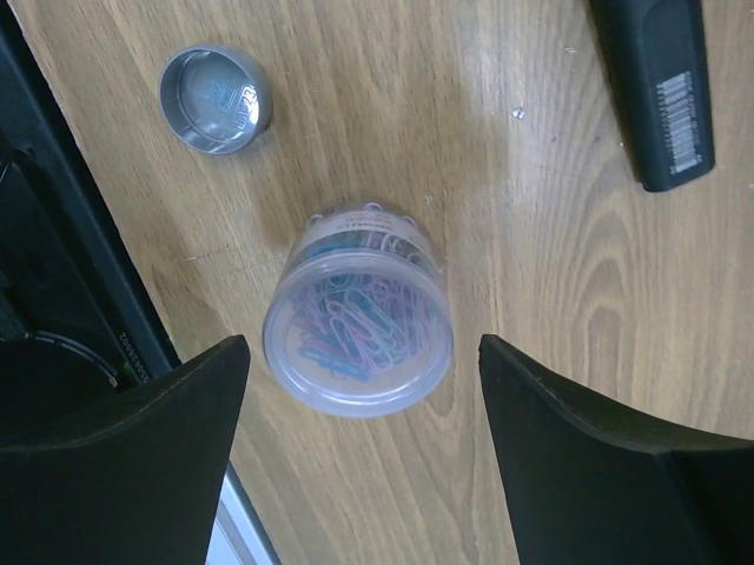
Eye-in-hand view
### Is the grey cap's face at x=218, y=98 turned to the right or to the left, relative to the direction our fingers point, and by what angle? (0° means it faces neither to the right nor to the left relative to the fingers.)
0°

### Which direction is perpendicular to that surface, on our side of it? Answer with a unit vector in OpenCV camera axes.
x=0.00, y=0.43, z=-0.90

